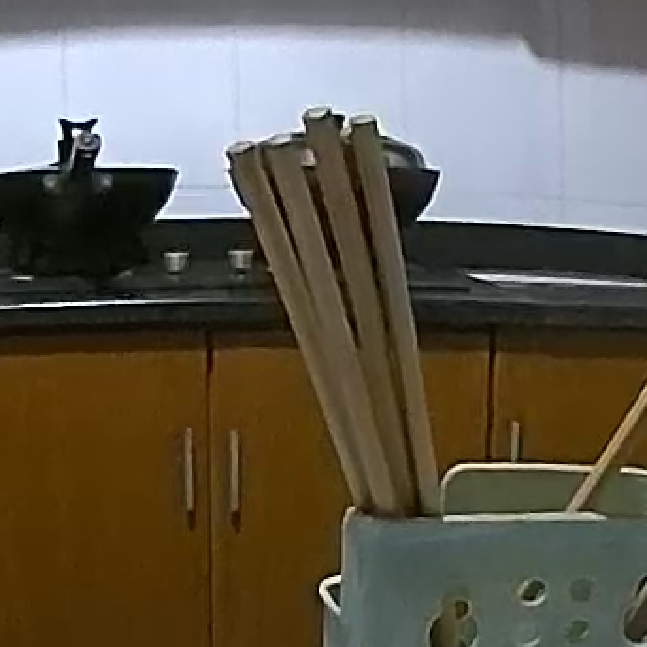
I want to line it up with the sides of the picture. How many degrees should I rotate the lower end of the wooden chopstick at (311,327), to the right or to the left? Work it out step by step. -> Ends: lower (380,513); upper (238,144)
Result: turn it 21° to the left
